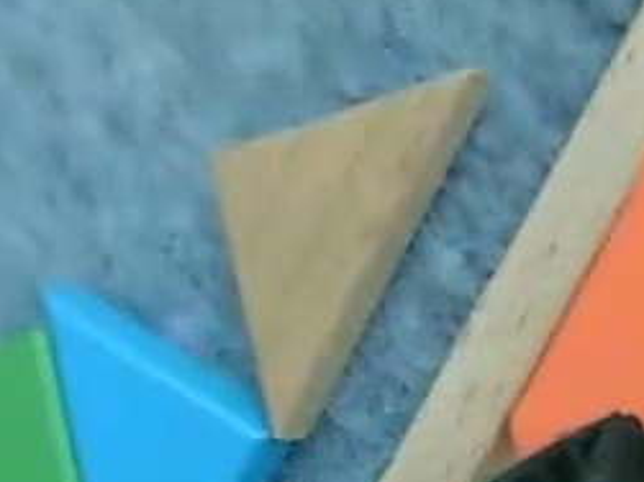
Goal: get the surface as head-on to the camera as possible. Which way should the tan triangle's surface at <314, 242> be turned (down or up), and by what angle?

Turn it down by 2 degrees

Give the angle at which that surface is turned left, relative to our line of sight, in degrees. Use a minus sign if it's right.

30

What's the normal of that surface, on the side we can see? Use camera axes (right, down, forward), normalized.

[-0.50, -0.03, -0.87]

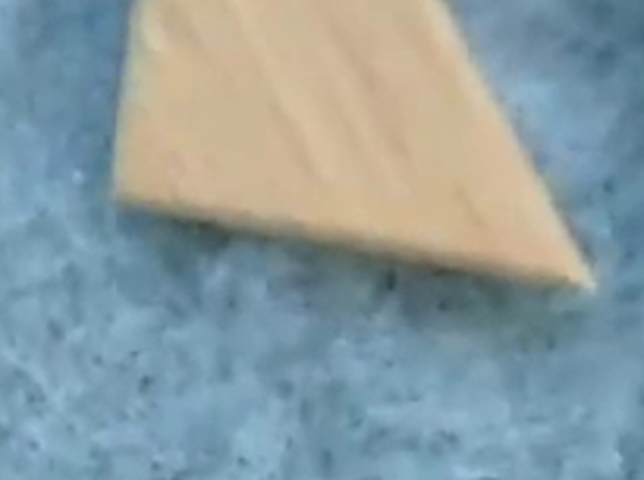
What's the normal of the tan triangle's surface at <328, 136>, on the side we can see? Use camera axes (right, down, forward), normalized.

[0.05, 0.17, -0.98]

